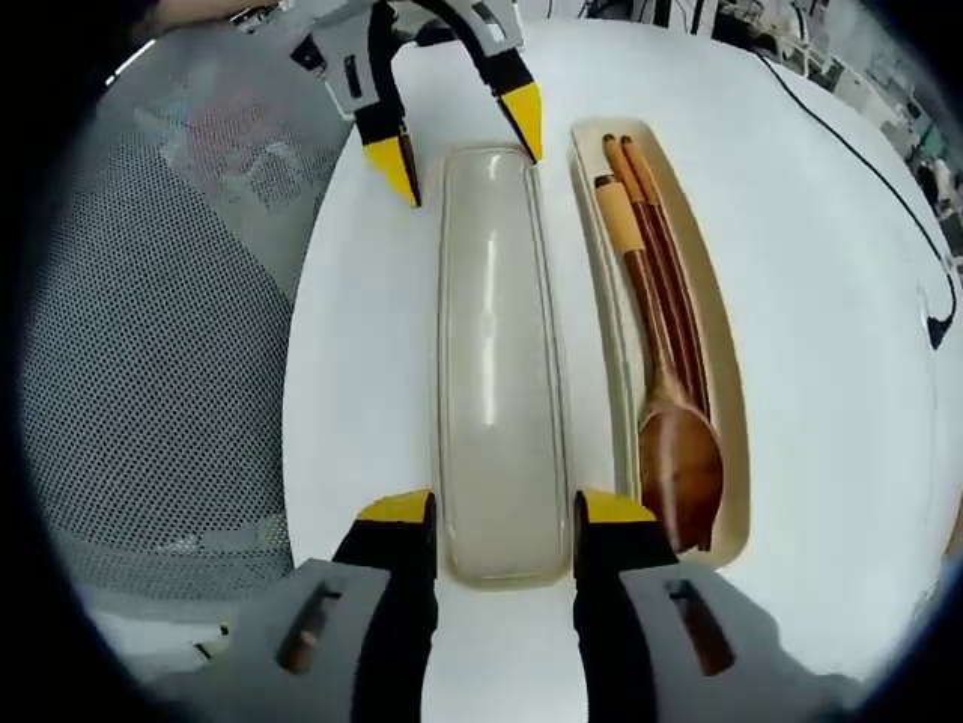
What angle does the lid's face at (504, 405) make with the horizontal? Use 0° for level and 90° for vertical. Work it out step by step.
Normal (right, down, forward): (-0.12, -0.24, -0.96)
Up: (-0.21, -0.24, -0.95)
Result: 6°

